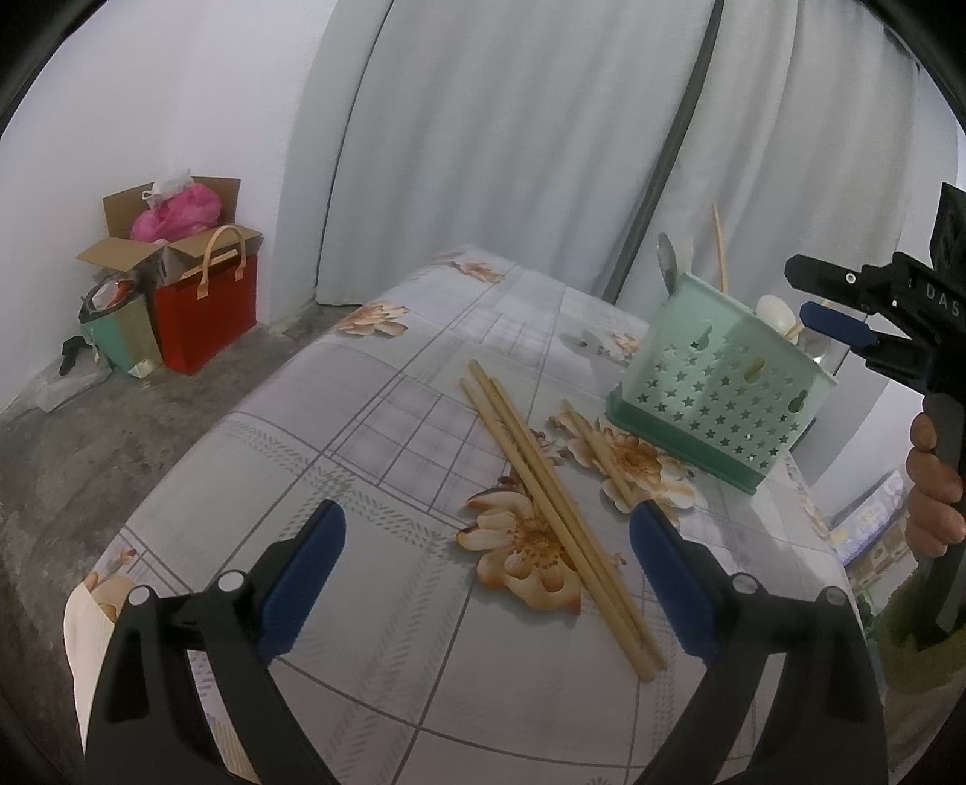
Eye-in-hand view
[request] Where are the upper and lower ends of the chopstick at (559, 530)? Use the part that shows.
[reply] (464, 377) and (652, 679)
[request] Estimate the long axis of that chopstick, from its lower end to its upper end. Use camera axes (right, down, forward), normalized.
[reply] x=-0.41, y=-0.65, z=0.64
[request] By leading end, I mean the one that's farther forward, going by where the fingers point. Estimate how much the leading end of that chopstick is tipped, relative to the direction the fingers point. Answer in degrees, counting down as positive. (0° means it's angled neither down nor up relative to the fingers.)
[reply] -32
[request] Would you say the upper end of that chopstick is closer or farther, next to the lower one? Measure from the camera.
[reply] farther
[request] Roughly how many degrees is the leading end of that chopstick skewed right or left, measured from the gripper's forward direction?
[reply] 28 degrees left
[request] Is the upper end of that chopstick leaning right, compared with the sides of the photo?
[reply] no
